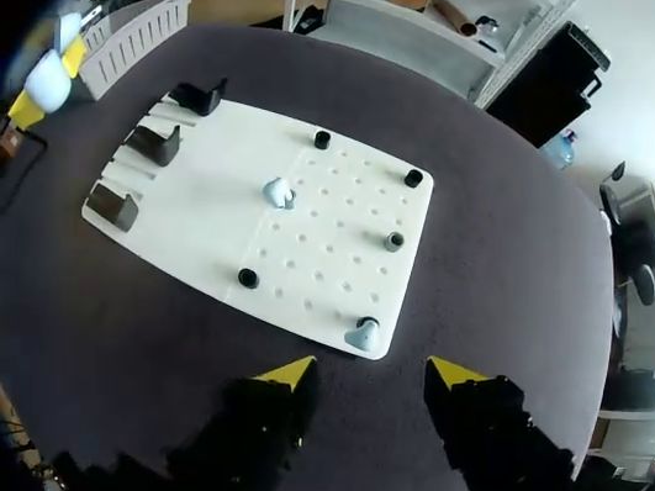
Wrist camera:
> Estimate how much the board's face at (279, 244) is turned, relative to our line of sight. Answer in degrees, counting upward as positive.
19
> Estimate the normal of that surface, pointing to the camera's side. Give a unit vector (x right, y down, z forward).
(0.12, -0.32, -0.94)
